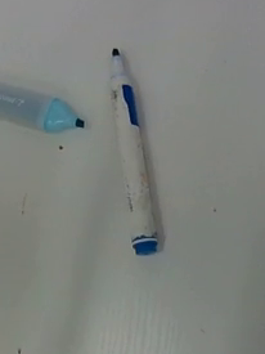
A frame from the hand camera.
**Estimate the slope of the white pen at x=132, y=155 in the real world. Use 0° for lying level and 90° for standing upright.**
0°

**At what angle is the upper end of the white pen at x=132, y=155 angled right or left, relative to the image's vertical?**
left by 9°

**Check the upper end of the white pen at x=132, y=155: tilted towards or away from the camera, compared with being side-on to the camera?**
away

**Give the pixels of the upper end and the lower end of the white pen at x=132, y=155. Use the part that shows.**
x=115, y=49 and x=148, y=254

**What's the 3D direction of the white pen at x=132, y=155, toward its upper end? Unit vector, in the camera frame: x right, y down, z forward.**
x=-0.15, y=-0.92, z=0.36

